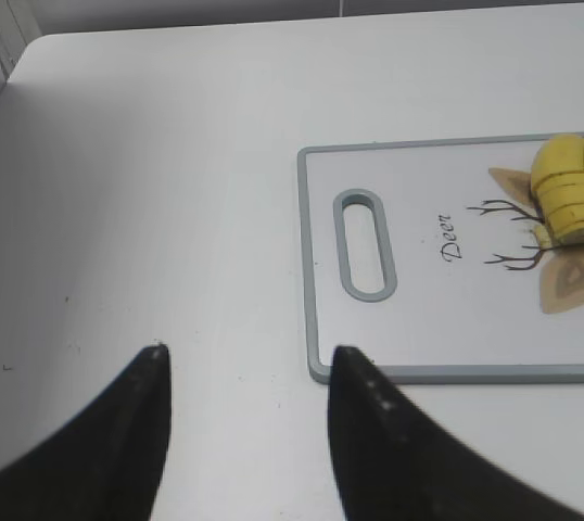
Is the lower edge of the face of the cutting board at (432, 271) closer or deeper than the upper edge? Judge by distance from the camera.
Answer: closer
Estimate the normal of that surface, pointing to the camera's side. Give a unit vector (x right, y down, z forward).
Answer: x=-0.01, y=-0.61, z=-0.79
